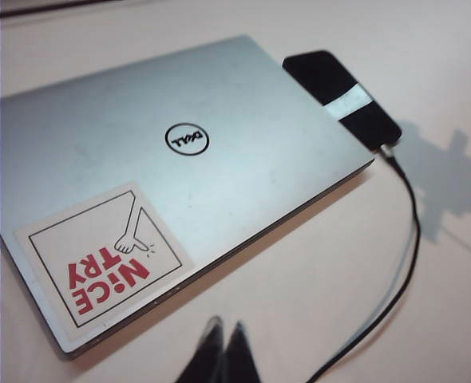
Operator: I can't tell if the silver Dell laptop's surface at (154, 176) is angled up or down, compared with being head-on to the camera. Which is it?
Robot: up
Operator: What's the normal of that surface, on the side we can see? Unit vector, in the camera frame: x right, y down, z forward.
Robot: (0.18, -0.56, -0.81)
